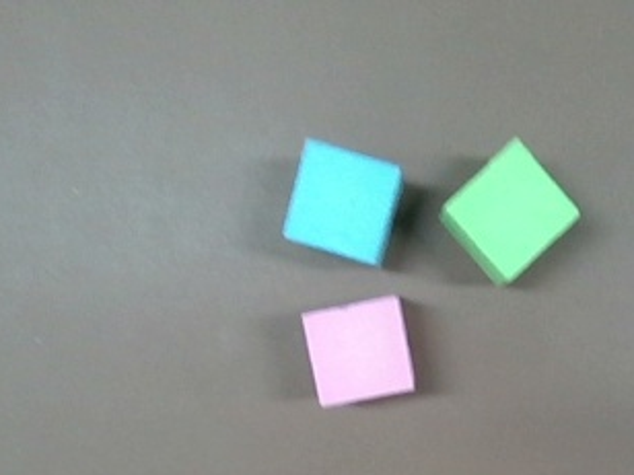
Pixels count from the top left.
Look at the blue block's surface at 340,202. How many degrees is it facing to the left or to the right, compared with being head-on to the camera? 5° left
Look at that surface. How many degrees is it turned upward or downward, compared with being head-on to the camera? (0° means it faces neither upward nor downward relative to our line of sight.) 6° up
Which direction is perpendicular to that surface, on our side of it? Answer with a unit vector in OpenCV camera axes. [-0.12, -0.07, -0.99]
